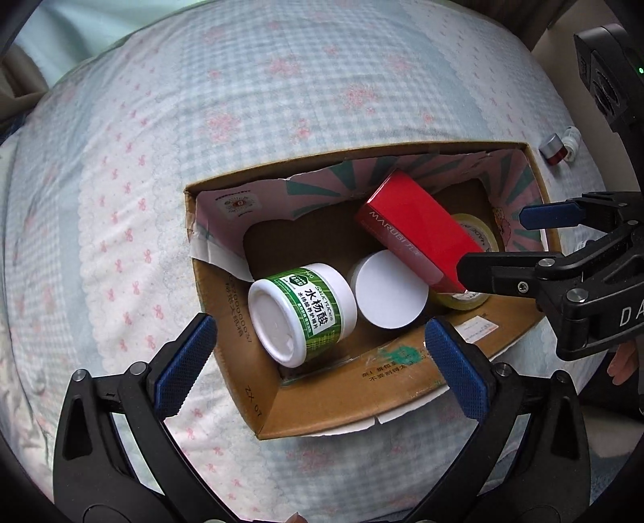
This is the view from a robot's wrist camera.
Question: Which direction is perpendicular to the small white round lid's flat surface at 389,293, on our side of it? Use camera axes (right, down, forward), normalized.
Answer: [0.08, -0.07, -0.99]

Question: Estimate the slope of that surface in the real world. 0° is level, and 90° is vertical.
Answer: 1°

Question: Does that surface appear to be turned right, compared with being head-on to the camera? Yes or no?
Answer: Yes

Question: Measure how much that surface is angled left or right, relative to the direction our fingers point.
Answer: Right by 4°

